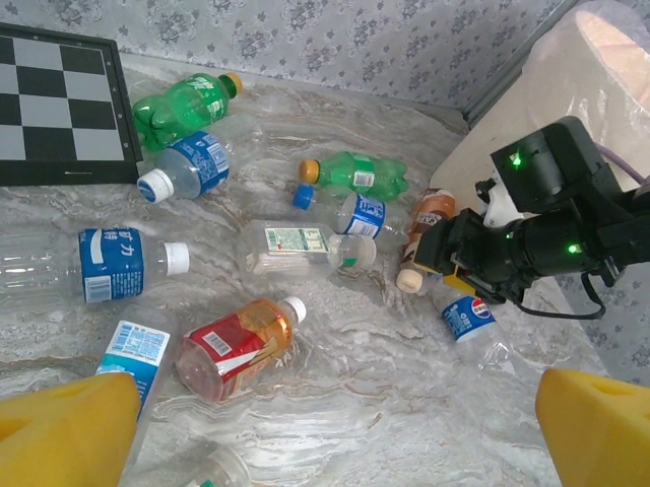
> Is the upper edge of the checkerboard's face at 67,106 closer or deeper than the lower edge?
Deeper.
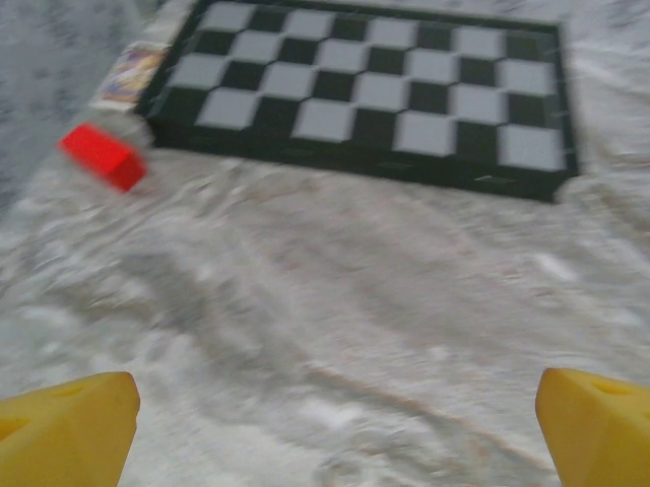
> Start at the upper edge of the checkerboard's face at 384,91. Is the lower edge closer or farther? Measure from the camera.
Closer.
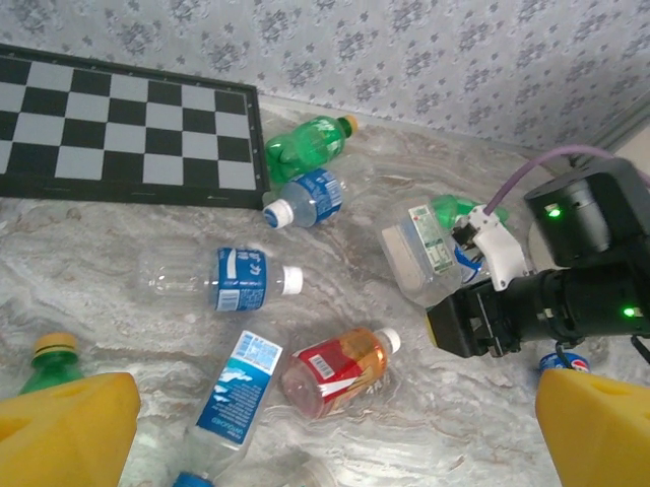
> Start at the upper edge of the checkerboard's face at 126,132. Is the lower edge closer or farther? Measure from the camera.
Closer.
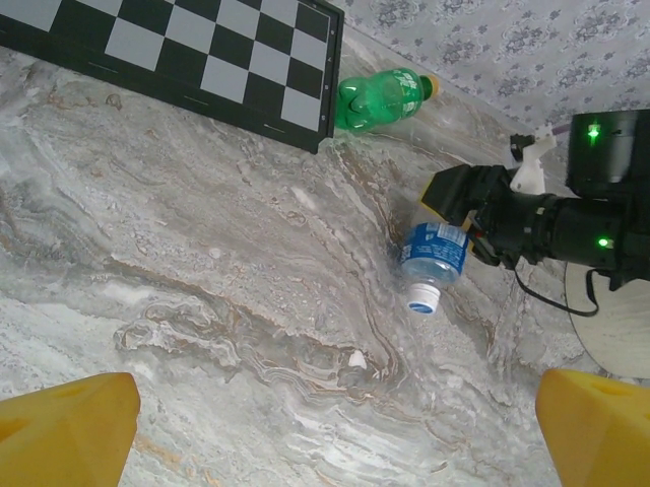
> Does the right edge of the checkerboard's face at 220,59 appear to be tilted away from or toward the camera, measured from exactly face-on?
Away.
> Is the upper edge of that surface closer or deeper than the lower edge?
Deeper.
